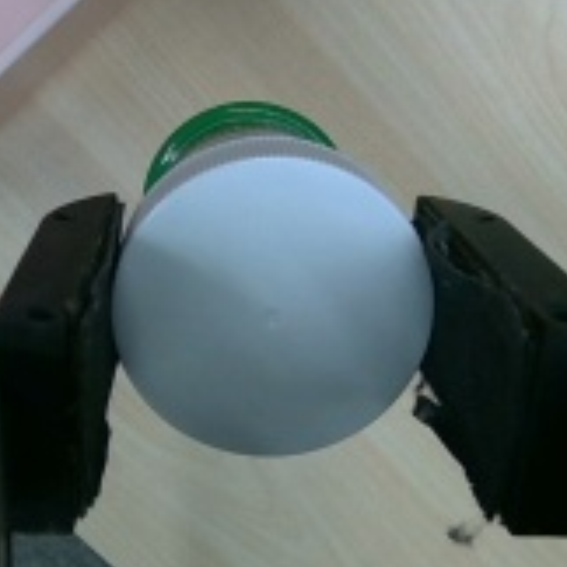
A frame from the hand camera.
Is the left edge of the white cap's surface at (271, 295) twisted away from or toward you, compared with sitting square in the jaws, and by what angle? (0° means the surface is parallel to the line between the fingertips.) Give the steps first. Normal (right, down, forward): [0.11, 0.33, -0.94]
Line between the fingertips: [0.99, 0.00, 0.12]
Result: 0 degrees
